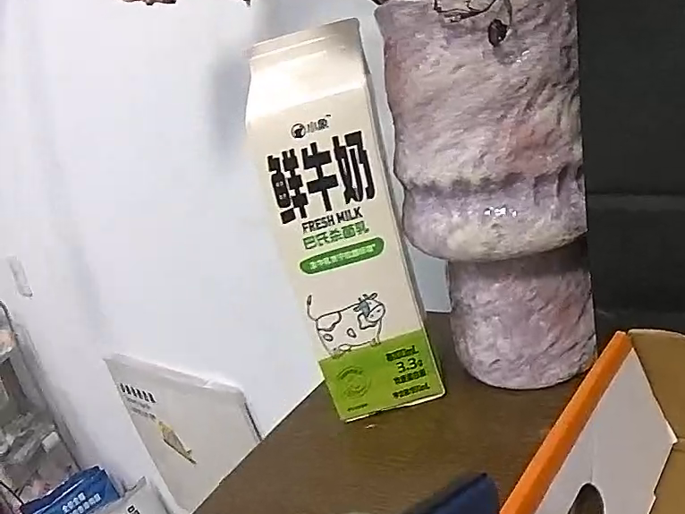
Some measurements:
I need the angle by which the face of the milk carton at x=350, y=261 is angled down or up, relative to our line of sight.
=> 20 deg down
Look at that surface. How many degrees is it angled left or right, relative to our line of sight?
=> 4 deg left
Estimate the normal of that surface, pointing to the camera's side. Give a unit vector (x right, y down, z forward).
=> x=-0.07, y=0.33, z=-0.94
